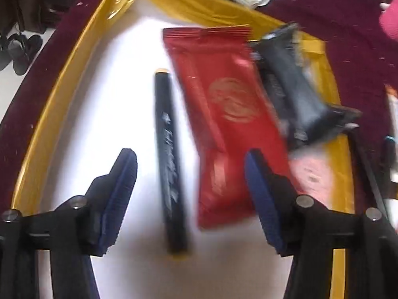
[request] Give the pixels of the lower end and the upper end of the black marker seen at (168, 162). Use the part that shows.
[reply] (178, 254) and (161, 70)
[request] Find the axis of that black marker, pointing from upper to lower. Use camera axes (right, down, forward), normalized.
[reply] (0.13, 0.96, -0.26)
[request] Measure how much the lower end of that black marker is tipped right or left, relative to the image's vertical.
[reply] 6° right
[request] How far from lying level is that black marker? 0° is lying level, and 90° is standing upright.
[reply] 1°
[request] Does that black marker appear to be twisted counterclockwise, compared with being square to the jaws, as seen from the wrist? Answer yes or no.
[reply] yes
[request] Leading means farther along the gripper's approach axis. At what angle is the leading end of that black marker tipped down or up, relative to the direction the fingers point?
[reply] 45° up
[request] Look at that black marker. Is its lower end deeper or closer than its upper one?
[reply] closer
